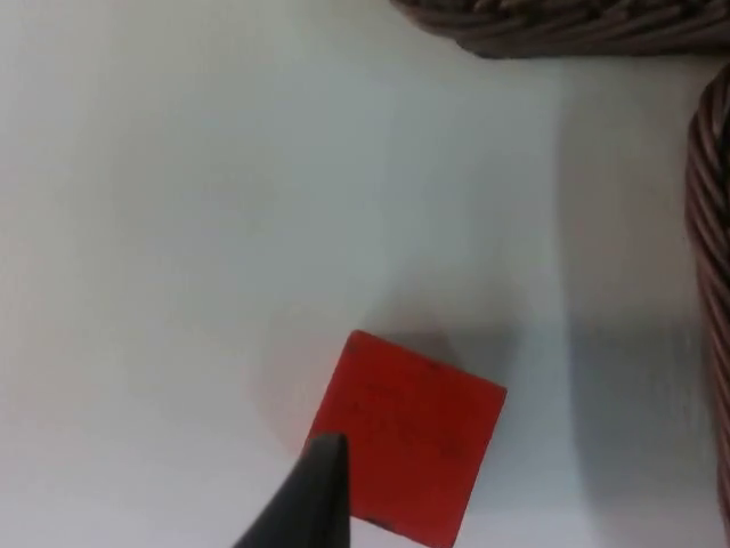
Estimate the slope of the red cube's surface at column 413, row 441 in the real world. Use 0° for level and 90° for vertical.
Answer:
2 deg
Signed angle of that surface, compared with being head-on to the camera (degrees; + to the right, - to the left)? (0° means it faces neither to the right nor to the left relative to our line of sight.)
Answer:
4
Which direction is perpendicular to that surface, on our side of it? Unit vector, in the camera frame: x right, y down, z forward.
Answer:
[0.00, -0.17, -0.99]
